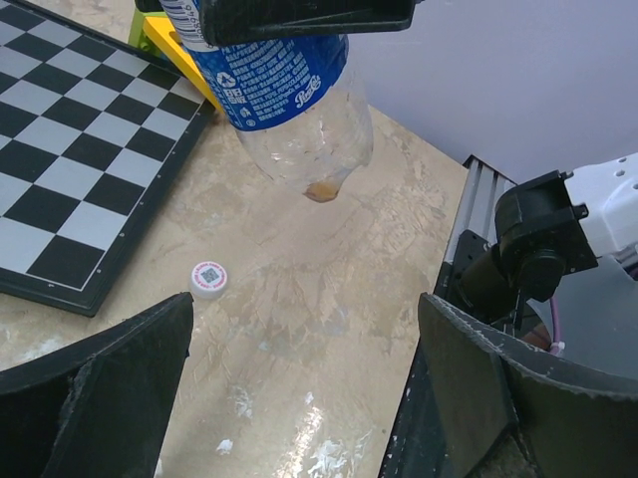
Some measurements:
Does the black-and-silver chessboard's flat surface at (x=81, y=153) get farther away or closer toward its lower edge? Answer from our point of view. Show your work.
Normal (right, down, forward): [0.37, -0.59, -0.72]
Result: Closer
